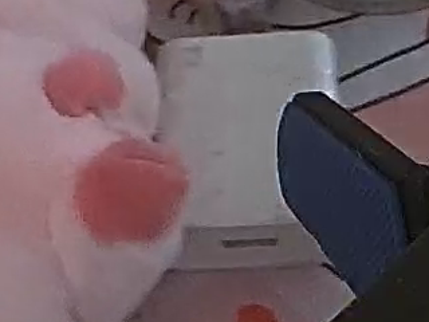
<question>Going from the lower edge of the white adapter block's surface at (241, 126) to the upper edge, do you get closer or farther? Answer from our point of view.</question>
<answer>farther</answer>
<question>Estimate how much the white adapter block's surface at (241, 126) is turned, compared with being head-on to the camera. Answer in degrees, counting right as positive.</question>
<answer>2</answer>
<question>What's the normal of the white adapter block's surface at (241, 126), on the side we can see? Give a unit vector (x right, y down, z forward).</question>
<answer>x=0.00, y=-0.44, z=-0.90</answer>
